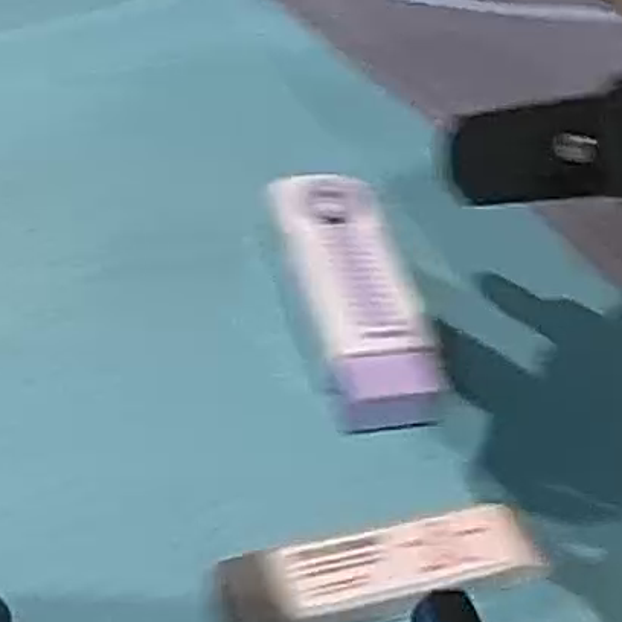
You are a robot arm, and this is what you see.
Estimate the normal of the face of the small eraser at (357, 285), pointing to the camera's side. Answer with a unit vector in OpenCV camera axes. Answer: (0.08, -0.69, -0.72)
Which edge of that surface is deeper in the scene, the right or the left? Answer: Right
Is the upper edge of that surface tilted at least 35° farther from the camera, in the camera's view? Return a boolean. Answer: True
